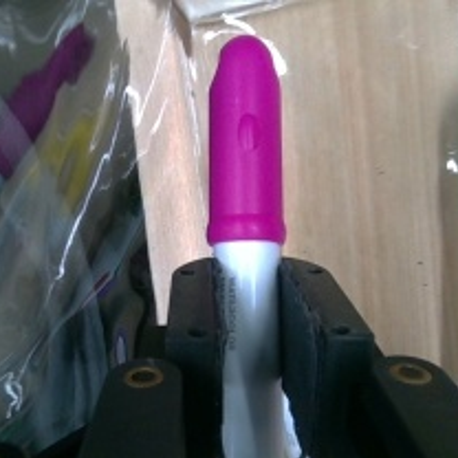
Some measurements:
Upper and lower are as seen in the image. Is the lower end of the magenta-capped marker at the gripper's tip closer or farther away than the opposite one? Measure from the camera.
Closer.
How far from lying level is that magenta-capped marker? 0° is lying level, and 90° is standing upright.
10 degrees.
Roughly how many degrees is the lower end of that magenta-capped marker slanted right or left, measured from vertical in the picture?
Right by 1 degree.
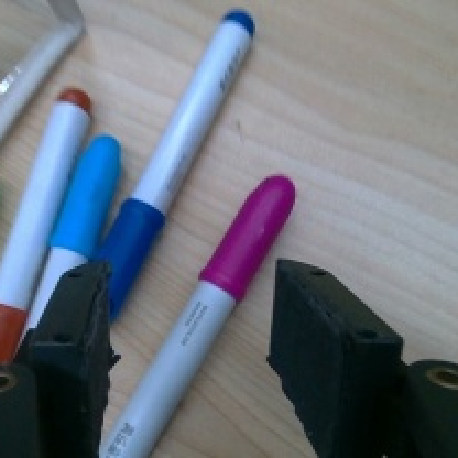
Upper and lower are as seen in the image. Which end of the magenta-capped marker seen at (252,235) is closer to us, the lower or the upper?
Lower.
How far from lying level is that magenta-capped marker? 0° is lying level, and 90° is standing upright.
1 degree.
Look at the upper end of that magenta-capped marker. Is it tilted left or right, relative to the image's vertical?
Right.
